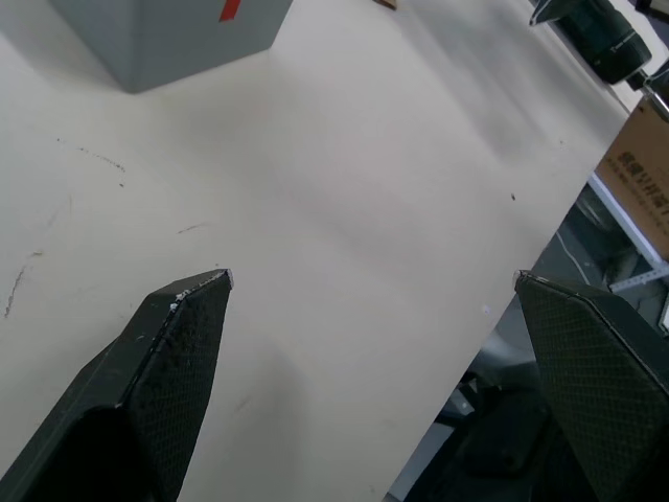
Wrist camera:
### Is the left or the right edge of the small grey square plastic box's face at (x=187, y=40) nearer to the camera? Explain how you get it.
Normal (right, down, forward): x=0.65, y=0.76, z=-0.03
Result: the left edge

